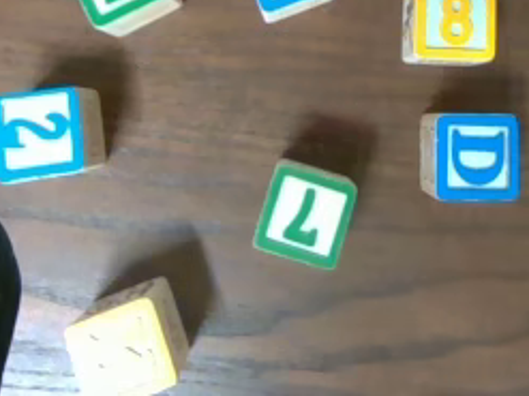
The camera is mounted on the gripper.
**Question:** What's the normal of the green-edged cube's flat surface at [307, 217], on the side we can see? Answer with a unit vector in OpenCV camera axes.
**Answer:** x=-0.04, y=0.10, z=-0.99

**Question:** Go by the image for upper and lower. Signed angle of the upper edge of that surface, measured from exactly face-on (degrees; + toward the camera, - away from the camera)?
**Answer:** 7

